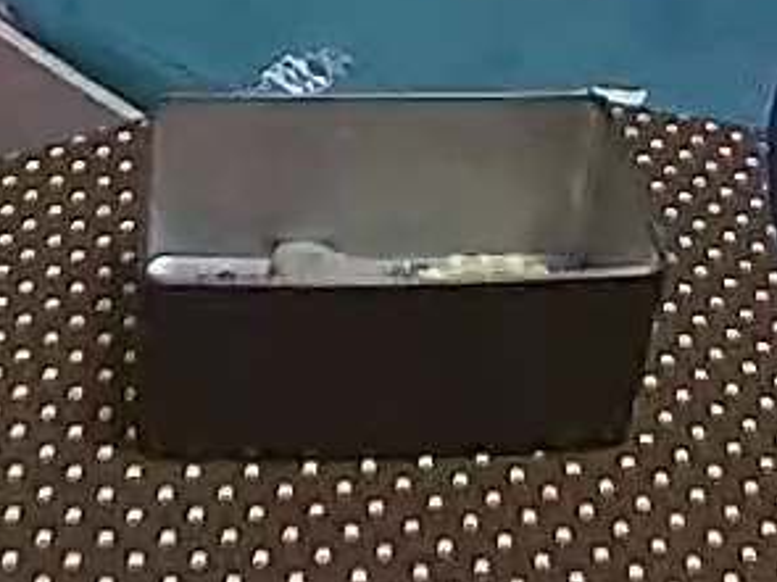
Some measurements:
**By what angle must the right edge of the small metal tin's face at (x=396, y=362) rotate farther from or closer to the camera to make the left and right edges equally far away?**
Turn it 8° closer to the camera

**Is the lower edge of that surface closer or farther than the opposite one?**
Farther

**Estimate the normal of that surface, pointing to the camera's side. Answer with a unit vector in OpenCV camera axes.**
[0.10, 0.63, -0.77]

